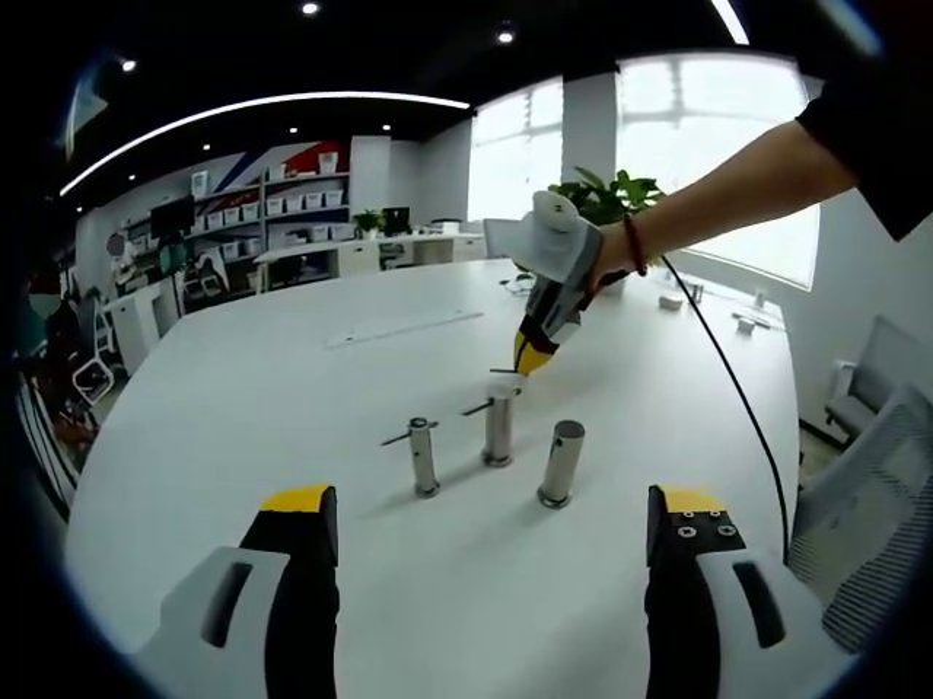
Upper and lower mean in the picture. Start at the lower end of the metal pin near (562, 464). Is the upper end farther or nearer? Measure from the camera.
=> nearer
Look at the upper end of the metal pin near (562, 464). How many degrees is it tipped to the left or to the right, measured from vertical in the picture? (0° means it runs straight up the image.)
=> right by 13°
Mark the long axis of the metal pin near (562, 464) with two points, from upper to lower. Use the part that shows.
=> (571, 420) and (551, 507)
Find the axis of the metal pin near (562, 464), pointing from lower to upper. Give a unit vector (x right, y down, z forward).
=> (-0.02, -0.91, -0.41)
